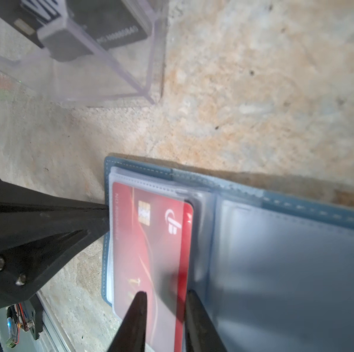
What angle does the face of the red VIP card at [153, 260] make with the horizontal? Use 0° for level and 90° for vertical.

1°

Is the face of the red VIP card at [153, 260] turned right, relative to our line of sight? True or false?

false

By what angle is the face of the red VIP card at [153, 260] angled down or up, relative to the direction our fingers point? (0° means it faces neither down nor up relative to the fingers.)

16° up

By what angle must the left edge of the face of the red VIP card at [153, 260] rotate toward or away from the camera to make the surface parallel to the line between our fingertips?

turn it 41° toward the camera

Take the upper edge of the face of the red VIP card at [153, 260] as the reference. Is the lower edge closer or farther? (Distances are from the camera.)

farther

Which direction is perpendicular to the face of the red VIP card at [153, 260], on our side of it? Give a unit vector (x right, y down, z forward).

x=-0.59, y=0.09, z=-0.80

